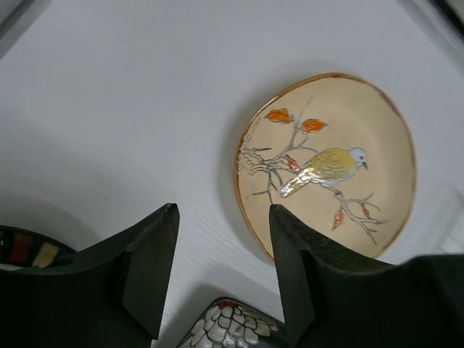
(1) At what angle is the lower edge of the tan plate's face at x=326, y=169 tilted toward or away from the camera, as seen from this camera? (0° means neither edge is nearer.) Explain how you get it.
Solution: Normal (right, down, forward): [0.24, 0.06, -0.97]
Result: 3 degrees away
